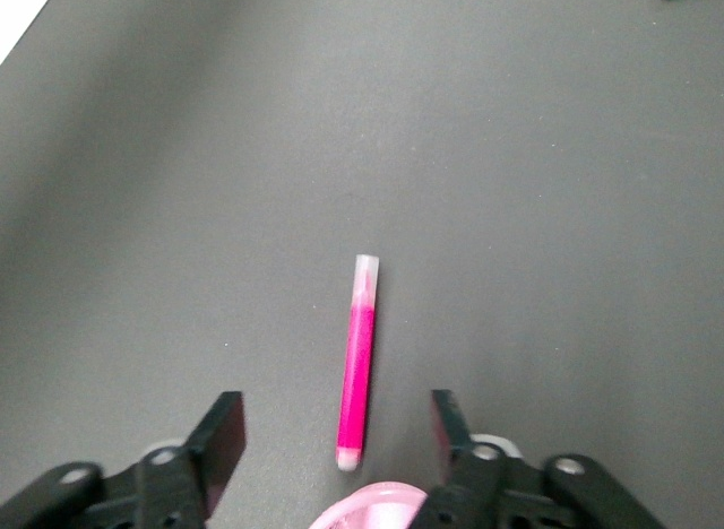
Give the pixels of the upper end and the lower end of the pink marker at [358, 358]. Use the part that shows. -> [366, 255] and [348, 471]
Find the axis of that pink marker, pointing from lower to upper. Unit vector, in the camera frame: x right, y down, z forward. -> x=0.08, y=-0.91, z=0.40
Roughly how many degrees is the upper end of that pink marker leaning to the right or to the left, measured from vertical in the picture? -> Right by 5°
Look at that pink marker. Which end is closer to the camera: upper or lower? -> Lower
